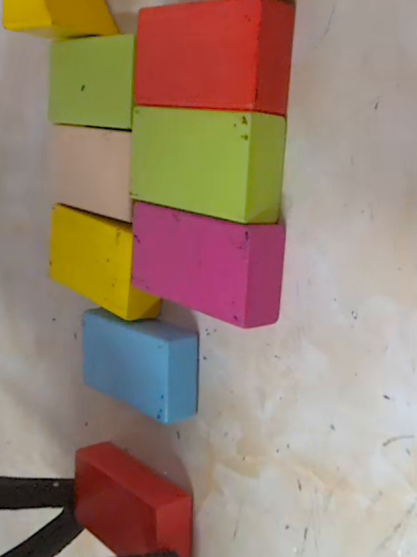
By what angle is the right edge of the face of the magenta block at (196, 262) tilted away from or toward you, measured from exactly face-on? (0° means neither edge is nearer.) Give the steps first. Normal (right, down, forward): [-0.77, 0.08, -0.63]
Result: toward by 52 deg
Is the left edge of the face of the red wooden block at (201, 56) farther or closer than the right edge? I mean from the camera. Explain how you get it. Normal (right, down, forward): [-0.77, 0.09, -0.63]
Result: farther
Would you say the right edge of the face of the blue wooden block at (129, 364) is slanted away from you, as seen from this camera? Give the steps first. Normal (right, down, forward): [-0.77, 0.10, -0.63]
Result: no
